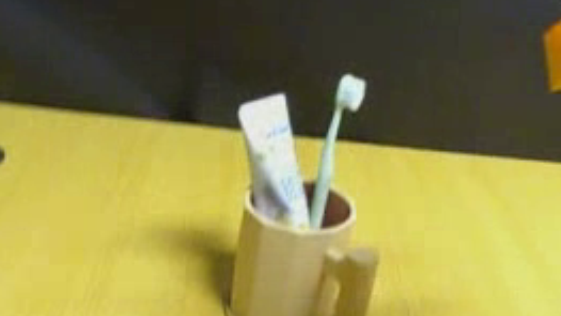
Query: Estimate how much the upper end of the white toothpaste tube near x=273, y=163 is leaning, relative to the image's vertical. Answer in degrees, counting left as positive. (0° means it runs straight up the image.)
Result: 12
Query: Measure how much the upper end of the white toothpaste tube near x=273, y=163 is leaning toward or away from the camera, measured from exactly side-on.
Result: Toward the camera by 1°
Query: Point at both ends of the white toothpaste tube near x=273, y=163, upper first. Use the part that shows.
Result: x=259, y=97 and x=287, y=230
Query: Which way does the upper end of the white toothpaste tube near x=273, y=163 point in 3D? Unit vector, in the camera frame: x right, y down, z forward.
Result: x=-0.18, y=-0.98, z=-0.02
